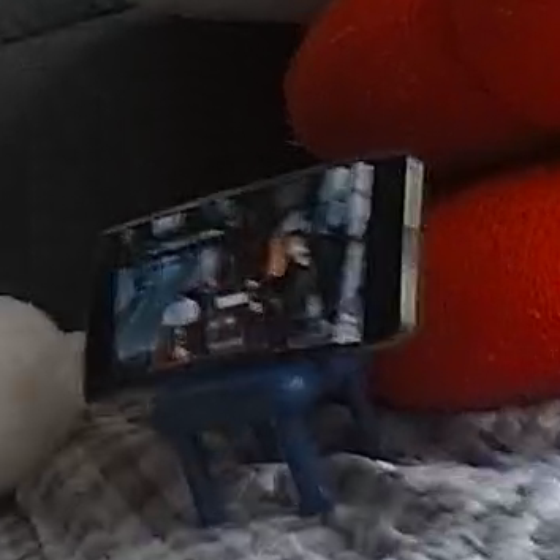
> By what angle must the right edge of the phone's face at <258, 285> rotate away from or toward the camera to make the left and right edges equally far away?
turn it away from the camera by 37°
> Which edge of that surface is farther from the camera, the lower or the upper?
upper
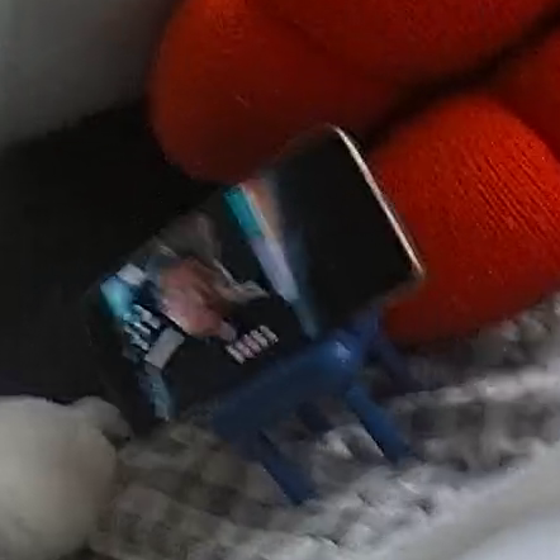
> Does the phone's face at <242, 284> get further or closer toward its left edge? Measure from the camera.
further
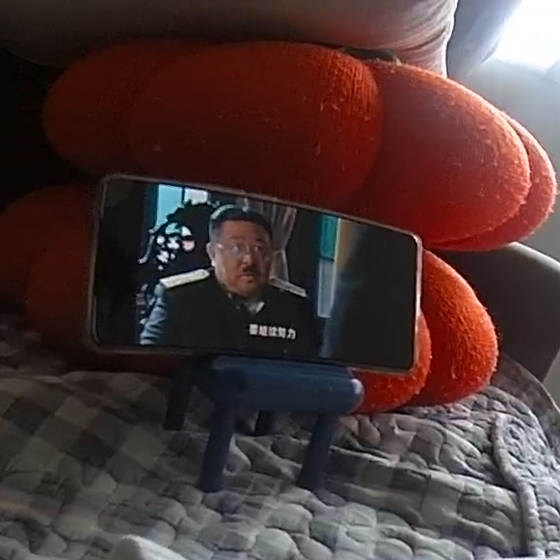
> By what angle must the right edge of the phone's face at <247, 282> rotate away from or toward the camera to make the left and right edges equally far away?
turn it toward the camera by 29°
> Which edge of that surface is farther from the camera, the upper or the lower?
upper
